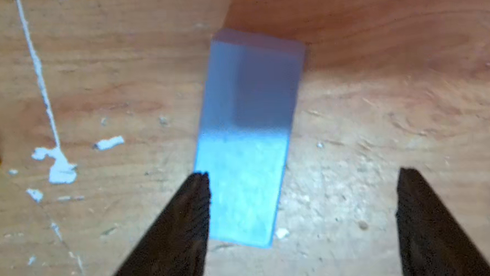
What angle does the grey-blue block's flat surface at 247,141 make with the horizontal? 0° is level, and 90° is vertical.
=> 3 degrees
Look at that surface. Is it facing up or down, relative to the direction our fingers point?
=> up
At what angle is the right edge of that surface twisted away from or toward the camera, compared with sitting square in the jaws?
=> toward the camera by 1 degree
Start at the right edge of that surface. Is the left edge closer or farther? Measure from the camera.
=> farther
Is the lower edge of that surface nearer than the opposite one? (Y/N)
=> N
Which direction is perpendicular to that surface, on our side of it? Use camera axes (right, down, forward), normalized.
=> [-0.18, 0.43, -0.89]
